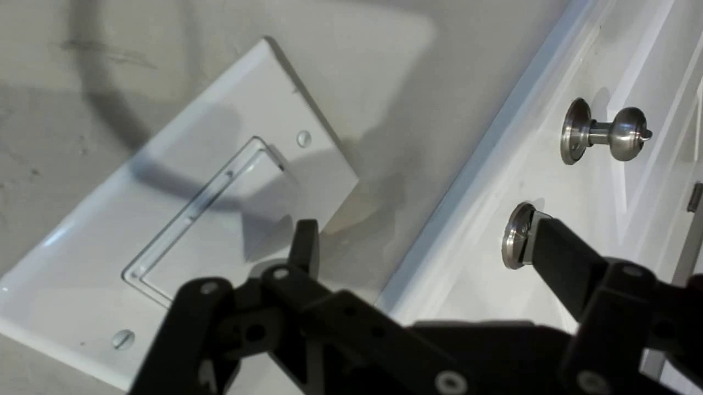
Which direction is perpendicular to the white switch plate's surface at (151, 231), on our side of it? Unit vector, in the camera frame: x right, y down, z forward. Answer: [0.63, 0.11, -0.77]
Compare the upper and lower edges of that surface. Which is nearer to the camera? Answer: the upper edge
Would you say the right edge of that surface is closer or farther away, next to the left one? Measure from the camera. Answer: farther away
